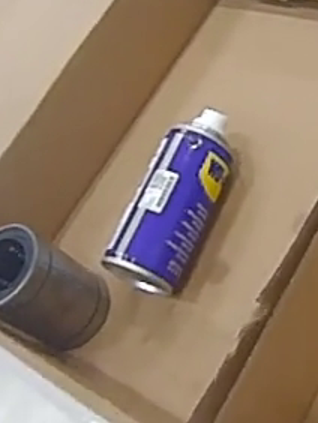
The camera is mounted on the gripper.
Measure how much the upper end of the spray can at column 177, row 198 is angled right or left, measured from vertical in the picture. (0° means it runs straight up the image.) 25 degrees right
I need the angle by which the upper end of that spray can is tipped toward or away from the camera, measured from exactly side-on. 17 degrees away from the camera
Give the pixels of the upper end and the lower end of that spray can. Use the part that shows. column 218, row 111 and column 136, row 286
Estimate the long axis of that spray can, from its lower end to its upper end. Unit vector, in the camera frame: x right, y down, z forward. (0.41, -0.87, 0.27)
